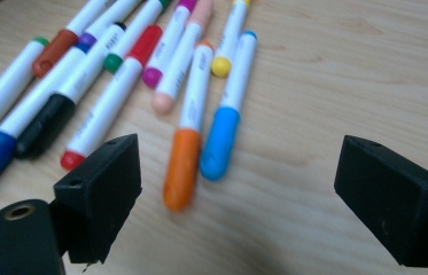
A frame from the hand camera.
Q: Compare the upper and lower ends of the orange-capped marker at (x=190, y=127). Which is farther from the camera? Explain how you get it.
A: Ends: upper (x=206, y=41); lower (x=174, y=210)
Axis, lower to upper (right, down, forward): x=0.10, y=-0.83, z=0.55
Result: upper
